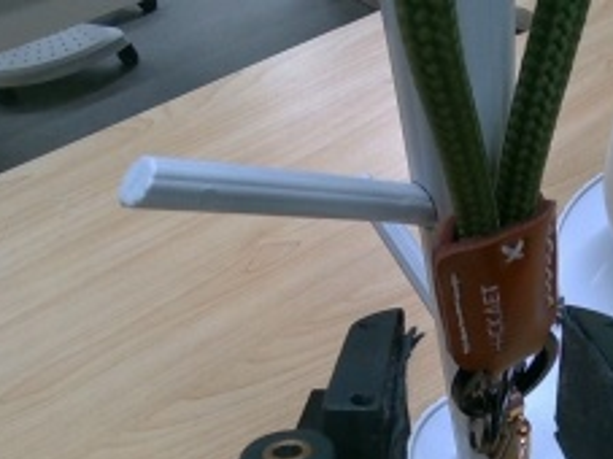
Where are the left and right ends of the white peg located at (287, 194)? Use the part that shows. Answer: (119, 181) and (436, 206)
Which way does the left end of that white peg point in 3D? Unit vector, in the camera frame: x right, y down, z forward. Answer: (-0.77, -0.01, -0.63)
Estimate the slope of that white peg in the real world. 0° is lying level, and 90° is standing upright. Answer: 36°
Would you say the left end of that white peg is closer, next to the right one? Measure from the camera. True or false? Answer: true
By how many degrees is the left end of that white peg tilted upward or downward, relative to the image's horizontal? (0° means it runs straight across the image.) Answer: up by 5°
